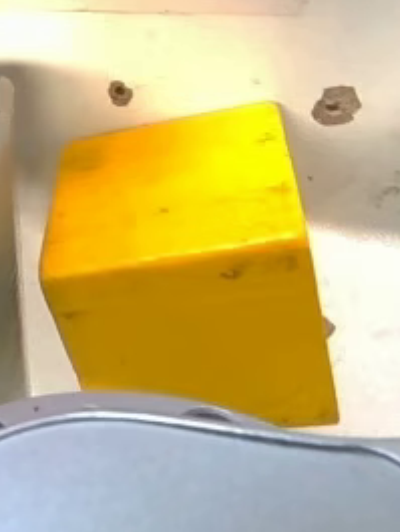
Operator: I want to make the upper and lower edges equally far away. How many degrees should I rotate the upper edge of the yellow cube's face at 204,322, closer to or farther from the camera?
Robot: turn it 43° farther from the camera
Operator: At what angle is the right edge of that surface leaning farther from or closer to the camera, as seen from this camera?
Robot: 3° farther
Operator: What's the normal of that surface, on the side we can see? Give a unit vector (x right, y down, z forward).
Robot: [0.04, 0.63, -0.78]
